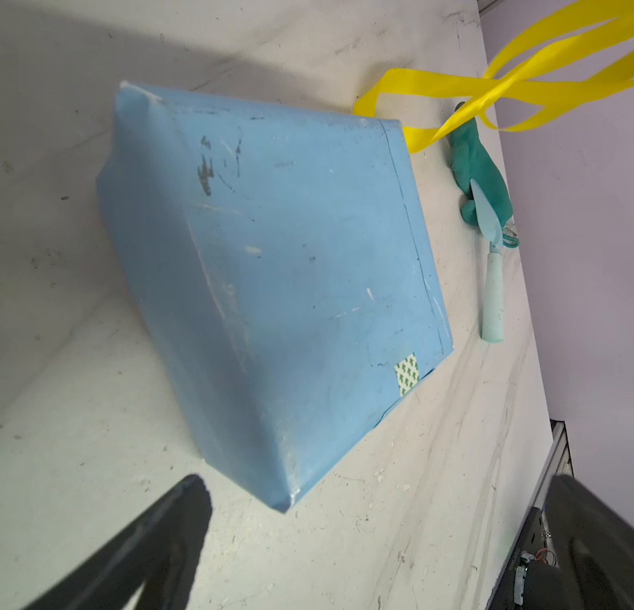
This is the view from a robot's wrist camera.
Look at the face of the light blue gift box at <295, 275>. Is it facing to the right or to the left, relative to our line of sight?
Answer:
to the right
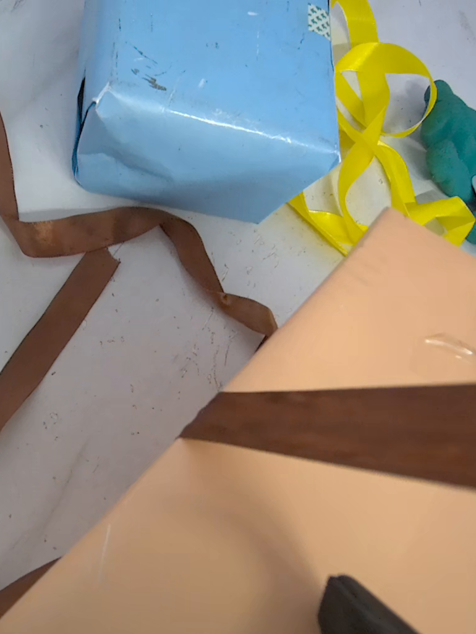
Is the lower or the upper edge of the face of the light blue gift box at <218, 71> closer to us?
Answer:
the lower edge
